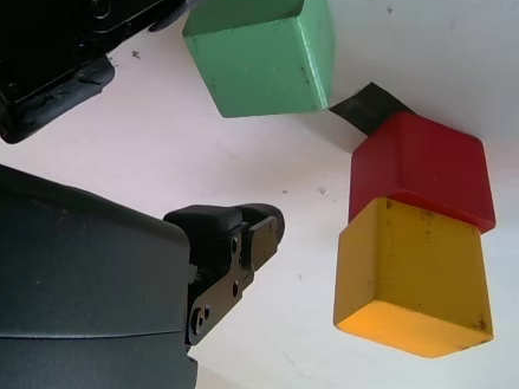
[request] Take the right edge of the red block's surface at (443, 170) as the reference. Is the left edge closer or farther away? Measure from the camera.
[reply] closer
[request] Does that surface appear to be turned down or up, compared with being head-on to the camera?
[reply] up
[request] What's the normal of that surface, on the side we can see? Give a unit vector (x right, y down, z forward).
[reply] [0.35, -0.44, -0.82]
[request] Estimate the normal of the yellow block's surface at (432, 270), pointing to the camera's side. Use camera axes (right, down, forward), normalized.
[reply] [0.27, -0.43, -0.86]
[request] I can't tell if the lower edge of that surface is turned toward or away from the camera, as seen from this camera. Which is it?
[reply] toward
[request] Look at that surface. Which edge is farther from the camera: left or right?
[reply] right
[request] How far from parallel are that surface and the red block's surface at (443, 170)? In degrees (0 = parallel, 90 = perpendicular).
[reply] 5°
